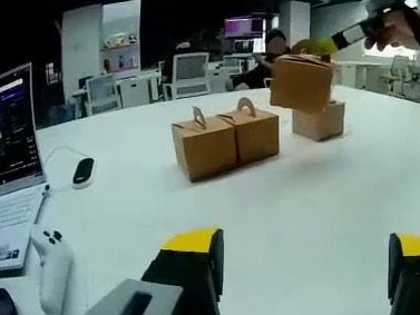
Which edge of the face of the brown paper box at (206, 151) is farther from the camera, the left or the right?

the right edge

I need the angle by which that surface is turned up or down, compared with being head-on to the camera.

20° down

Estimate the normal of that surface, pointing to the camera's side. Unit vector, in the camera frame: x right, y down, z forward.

[0.34, 0.35, -0.87]

